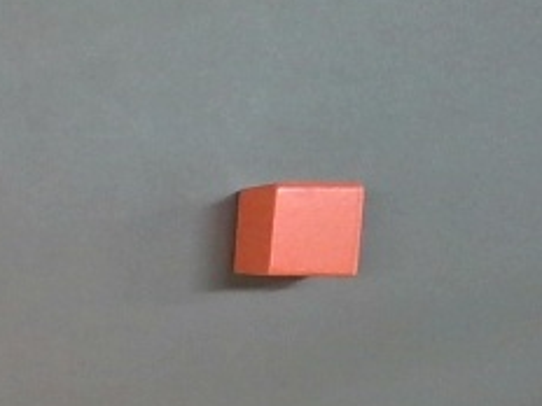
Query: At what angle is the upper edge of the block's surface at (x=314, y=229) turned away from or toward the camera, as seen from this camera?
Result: Away by 7°
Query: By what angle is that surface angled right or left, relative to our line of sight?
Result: Right by 24°
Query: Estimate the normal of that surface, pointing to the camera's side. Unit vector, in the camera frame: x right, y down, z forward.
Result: [0.38, -0.13, -0.92]
